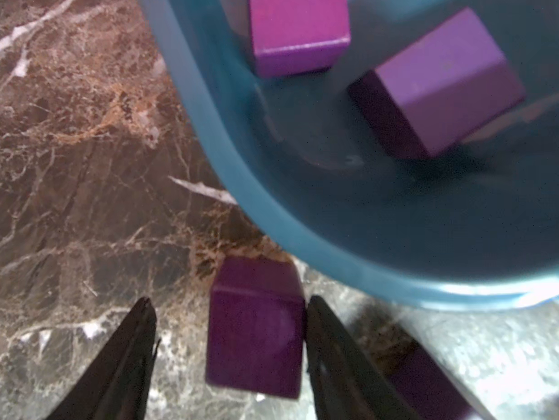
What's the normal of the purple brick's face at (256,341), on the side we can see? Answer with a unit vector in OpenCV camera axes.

x=0.03, y=0.21, z=-0.98

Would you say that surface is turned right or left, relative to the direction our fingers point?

Left.

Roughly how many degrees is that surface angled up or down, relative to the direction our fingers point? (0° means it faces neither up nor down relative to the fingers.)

Up by 27 degrees.

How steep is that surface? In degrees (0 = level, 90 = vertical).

3 degrees.

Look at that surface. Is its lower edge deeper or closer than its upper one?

Deeper.

